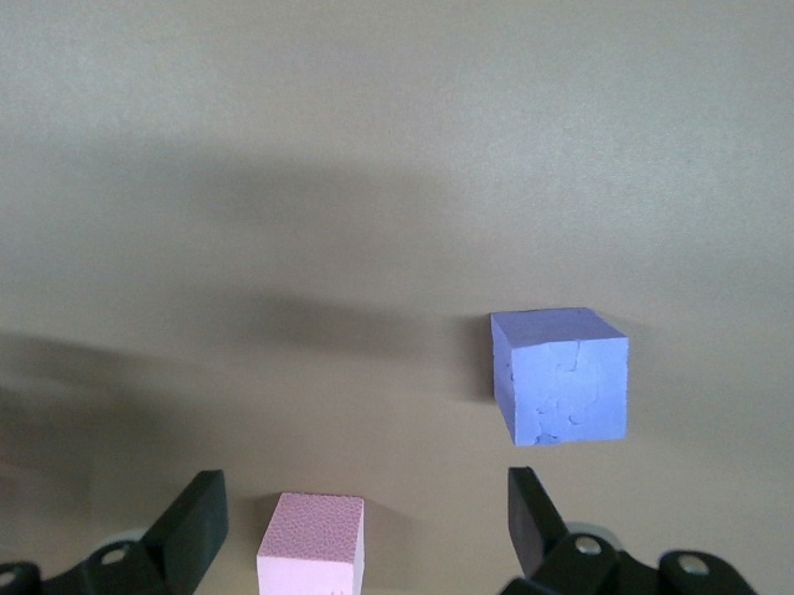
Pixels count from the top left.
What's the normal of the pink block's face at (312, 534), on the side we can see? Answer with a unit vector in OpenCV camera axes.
(0.04, -0.96, -0.28)
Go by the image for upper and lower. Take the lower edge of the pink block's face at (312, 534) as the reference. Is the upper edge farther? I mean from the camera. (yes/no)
Yes
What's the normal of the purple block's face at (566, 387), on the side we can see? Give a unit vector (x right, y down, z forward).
(-0.02, 0.24, -0.97)
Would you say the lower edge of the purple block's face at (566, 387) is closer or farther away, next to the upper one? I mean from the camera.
Farther away
